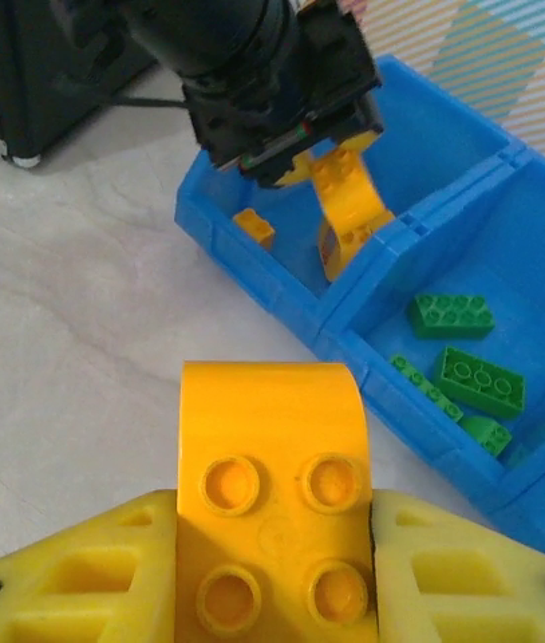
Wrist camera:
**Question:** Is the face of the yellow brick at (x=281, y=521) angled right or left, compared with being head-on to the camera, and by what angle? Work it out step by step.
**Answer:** Normal (right, down, forward): x=0.16, y=-0.32, z=-0.93
Result: 10 degrees right

